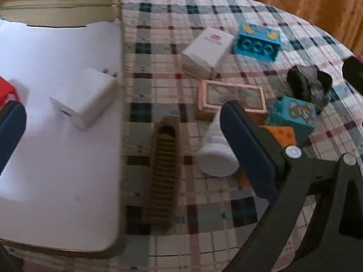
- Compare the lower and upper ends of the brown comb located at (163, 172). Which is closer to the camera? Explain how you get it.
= Ends: upper (169, 116); lower (156, 227)
Axis, lower to upper (right, down, forward): [0.02, -0.83, 0.56]
Result: The lower end
